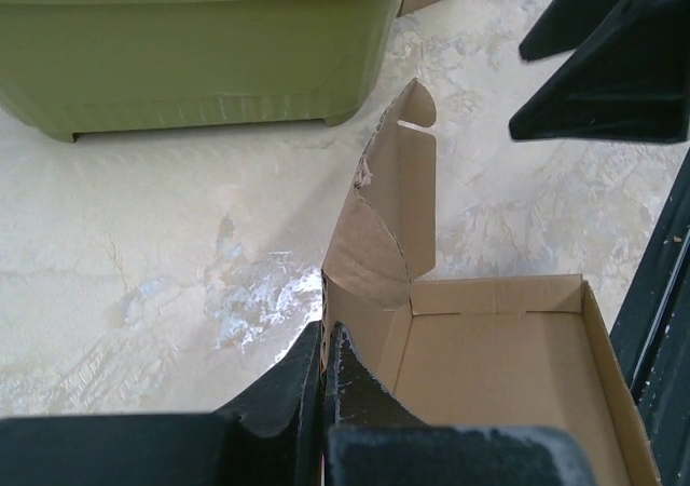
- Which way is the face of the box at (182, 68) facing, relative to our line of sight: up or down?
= Down.
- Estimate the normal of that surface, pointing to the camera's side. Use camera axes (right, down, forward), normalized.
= x=0.13, y=0.95, z=-0.30
